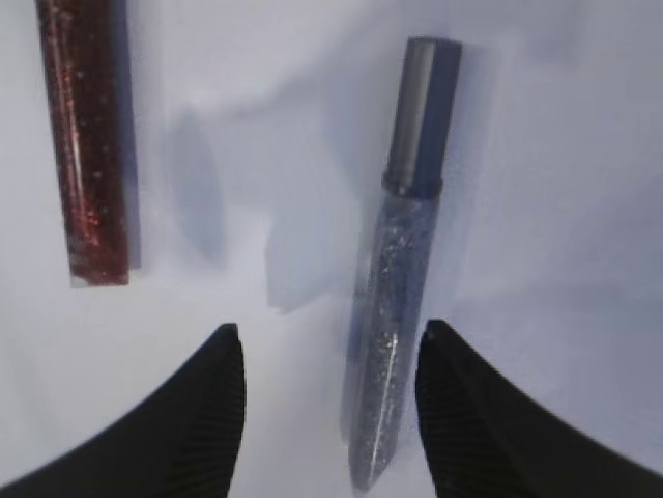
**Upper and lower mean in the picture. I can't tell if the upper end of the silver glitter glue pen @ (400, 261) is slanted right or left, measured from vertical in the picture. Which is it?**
right

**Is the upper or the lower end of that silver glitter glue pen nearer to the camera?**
upper

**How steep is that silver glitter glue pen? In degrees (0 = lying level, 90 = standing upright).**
1 degree

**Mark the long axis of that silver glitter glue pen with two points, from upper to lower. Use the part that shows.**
(437, 39) and (364, 492)

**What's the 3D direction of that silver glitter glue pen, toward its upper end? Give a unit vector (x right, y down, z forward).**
[0.08, -0.88, -0.47]

